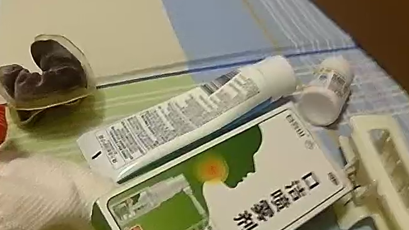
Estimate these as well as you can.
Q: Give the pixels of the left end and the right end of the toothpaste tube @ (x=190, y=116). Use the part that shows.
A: (x=88, y=166) and (x=293, y=68)
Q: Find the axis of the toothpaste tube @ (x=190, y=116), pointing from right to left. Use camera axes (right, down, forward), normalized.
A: (-0.88, 0.42, -0.23)
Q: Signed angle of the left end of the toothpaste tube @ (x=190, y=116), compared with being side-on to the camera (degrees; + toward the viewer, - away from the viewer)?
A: 12
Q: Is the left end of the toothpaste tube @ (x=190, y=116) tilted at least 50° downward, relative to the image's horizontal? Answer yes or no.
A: No
